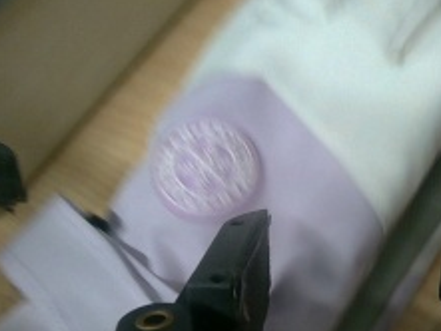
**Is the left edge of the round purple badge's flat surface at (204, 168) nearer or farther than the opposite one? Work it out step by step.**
Normal (right, down, forward): [-0.12, -0.17, -0.98]
Result: Farther.

